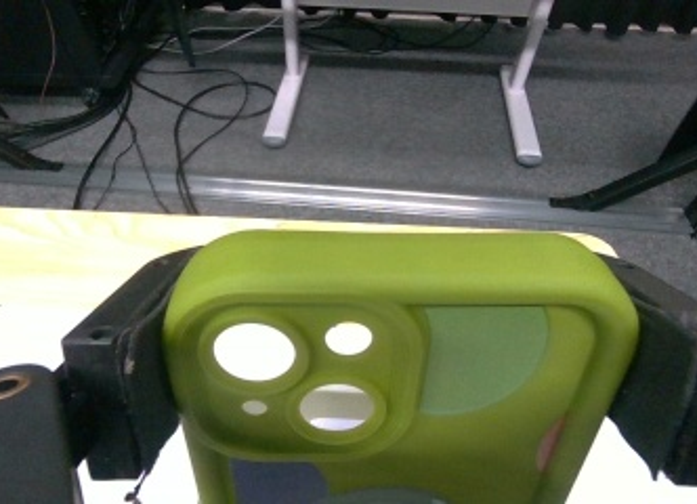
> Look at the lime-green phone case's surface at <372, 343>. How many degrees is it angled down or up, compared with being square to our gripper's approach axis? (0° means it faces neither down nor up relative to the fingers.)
Down by 8°
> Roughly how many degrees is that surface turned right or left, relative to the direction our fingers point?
0°
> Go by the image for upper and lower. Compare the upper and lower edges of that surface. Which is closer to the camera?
Upper
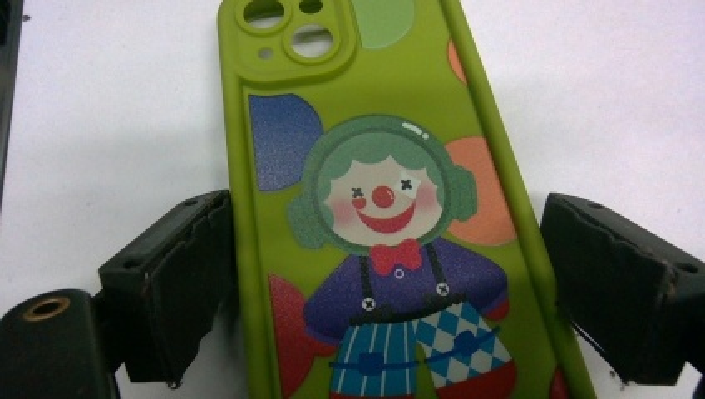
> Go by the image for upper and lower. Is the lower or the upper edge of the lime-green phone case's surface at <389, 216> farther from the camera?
Upper
